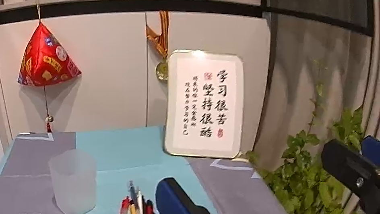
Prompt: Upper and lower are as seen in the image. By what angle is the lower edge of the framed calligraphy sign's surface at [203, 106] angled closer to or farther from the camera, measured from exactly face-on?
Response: 3 degrees closer to the camera.

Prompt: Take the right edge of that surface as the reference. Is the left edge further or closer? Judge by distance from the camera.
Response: Closer.

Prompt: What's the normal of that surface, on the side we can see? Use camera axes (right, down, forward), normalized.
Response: [0.12, -0.05, -0.99]

